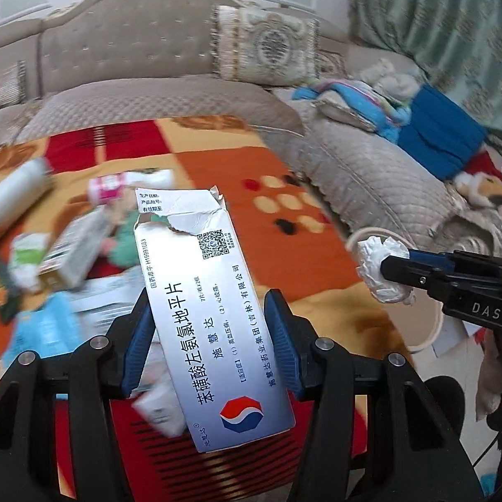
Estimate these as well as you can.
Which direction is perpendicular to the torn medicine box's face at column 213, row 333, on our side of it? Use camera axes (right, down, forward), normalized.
x=0.24, y=-0.26, z=-0.94

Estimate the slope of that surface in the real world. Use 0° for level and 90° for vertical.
24 deg

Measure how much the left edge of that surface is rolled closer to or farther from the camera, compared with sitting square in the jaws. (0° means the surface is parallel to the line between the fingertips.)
4 deg closer

